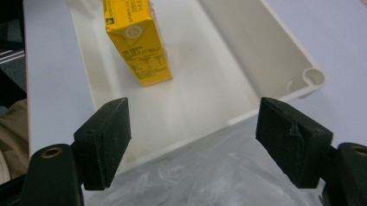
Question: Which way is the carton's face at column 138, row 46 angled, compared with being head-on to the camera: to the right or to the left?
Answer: To the right.

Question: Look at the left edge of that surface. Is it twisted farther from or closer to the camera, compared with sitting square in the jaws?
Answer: Closer to the camera.

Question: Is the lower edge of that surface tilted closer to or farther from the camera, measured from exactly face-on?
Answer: Farther from the camera.

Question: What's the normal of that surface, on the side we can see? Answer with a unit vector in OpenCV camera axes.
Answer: x=0.25, y=0.88, z=-0.40

